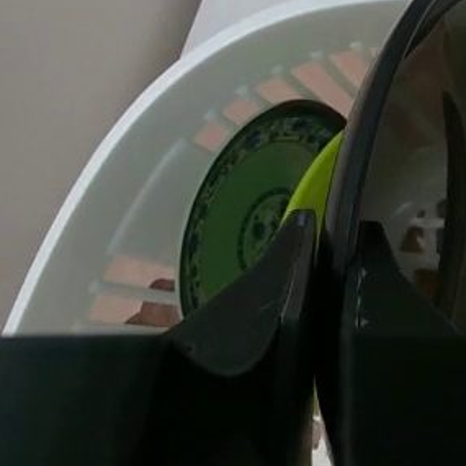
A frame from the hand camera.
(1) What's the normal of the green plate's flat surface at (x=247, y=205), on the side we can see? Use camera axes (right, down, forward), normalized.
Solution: x=0.71, y=0.29, z=-0.65
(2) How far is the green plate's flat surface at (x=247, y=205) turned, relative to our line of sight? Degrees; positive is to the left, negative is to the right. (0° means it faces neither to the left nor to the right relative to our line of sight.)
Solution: -48
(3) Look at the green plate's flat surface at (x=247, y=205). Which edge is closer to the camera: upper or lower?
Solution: Upper.
